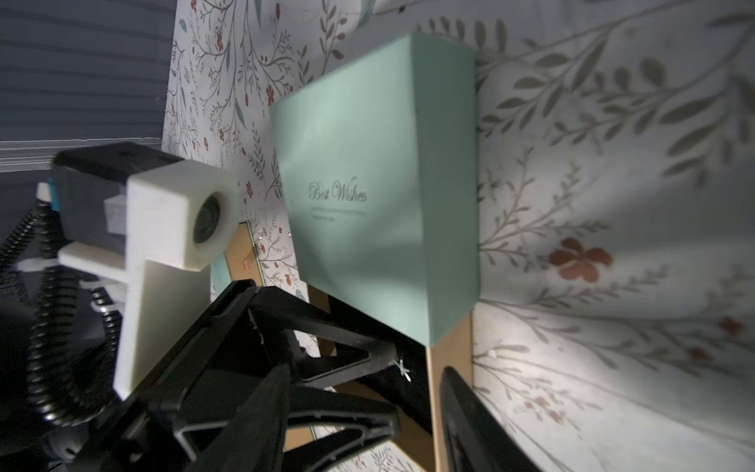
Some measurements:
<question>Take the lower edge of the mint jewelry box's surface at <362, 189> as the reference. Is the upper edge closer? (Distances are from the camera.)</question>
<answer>Yep.</answer>
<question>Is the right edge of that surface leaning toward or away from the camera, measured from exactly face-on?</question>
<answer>Toward.</answer>
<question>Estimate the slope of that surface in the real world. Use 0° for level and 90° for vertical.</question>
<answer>1°.</answer>
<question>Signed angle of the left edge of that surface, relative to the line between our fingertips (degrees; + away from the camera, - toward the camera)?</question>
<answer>45</answer>
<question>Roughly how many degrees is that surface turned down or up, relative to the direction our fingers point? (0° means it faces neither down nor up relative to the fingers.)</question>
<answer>7° up.</answer>
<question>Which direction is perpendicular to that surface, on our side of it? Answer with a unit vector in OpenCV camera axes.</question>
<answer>[-0.69, 0.24, -0.69]</answer>
